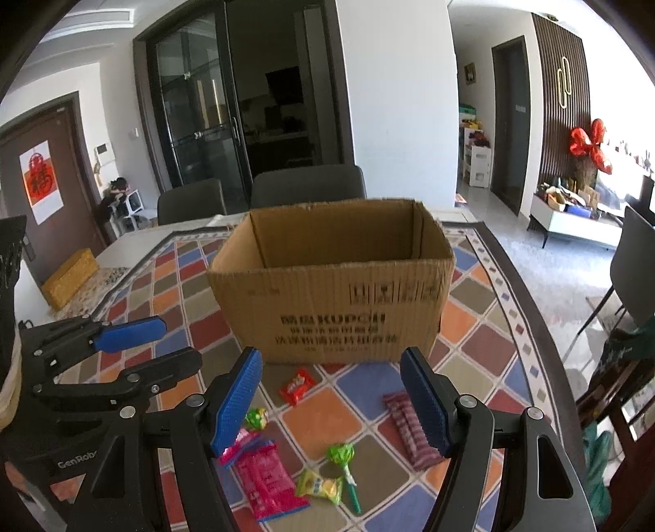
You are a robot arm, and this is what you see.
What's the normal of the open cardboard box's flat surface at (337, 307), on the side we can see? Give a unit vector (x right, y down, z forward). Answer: x=-0.08, y=0.59, z=-0.80
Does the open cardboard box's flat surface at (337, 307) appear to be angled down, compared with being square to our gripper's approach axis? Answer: Yes
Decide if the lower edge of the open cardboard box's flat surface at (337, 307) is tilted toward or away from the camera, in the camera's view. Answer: Away
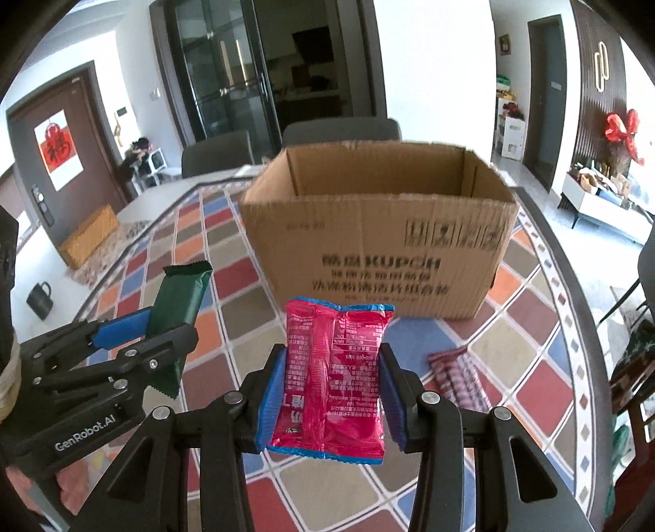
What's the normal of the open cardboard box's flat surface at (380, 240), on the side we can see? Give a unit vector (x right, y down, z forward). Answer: x=-0.17, y=0.70, z=-0.69
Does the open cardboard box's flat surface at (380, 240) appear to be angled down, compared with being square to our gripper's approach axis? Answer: Yes
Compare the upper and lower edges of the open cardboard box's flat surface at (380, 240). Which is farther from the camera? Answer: Lower
